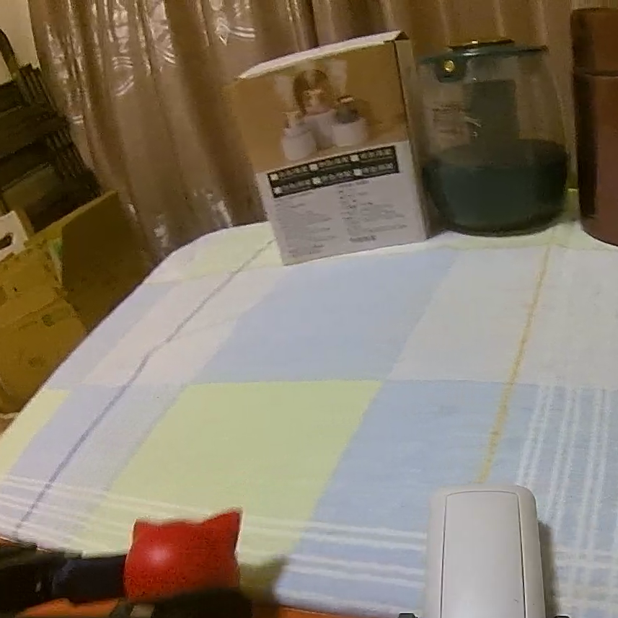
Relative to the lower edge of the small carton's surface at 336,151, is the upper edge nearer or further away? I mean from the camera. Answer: Nearer.
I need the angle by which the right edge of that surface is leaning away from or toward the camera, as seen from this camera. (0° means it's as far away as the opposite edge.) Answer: 12 deg toward.
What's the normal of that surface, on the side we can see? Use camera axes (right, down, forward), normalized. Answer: [-0.23, 0.48, -0.85]
